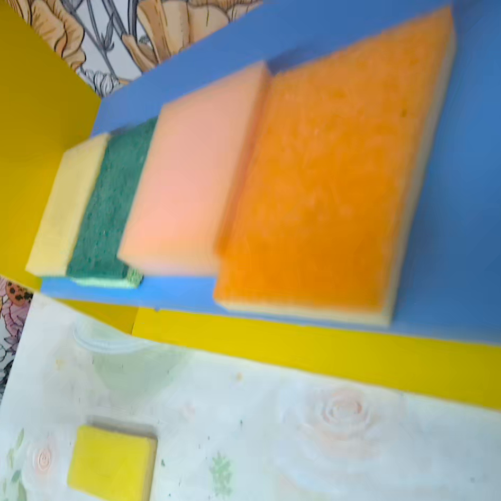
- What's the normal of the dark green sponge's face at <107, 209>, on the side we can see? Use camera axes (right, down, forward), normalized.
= [-0.44, -0.44, -0.78]
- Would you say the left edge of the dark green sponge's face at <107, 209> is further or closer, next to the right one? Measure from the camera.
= Further.
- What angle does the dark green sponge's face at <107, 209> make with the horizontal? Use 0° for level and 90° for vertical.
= 1°.
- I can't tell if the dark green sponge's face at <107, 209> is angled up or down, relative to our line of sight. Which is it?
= Up.
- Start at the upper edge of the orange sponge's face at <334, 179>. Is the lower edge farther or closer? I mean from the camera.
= Closer.
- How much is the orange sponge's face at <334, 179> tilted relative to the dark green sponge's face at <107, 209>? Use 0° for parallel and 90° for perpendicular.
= 1°.
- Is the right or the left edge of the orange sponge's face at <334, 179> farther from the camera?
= Left.
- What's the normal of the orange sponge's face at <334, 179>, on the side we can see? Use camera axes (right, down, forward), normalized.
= [-0.45, -0.43, -0.78]
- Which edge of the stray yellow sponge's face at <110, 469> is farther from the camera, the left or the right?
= Left.
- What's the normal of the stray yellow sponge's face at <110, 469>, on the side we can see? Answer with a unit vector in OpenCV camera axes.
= [-0.43, -0.43, -0.79]
